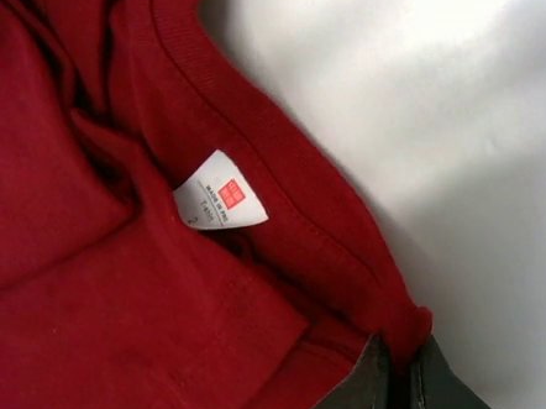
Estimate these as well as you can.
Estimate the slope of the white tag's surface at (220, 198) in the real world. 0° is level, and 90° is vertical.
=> 4°
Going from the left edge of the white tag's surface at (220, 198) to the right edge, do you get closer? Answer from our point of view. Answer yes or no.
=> Yes
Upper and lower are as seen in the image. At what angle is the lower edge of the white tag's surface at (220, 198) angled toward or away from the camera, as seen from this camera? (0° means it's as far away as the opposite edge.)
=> 17° away
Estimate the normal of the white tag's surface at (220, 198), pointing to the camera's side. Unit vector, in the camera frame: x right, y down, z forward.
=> x=-0.43, y=0.25, z=-0.87
